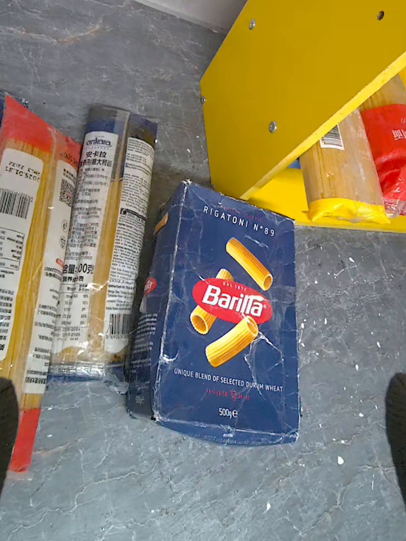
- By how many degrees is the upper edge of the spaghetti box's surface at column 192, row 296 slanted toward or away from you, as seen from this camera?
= 7° away from me.
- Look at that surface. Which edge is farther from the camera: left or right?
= The right edge.
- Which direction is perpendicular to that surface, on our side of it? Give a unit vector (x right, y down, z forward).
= x=0.47, y=-0.16, z=-0.87
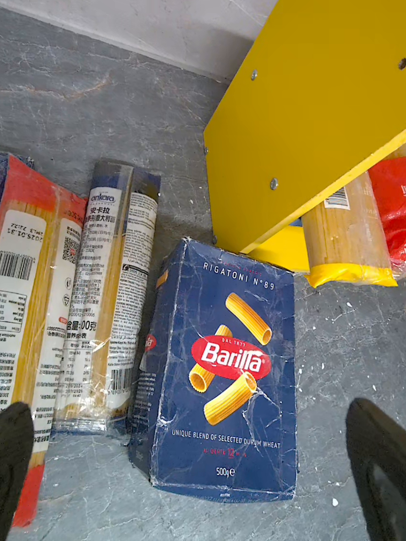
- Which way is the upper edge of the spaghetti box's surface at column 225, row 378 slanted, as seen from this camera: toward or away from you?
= Away from me.
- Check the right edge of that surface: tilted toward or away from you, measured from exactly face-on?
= Away from me.
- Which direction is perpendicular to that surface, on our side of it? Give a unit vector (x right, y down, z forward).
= x=0.32, y=-0.40, z=-0.86
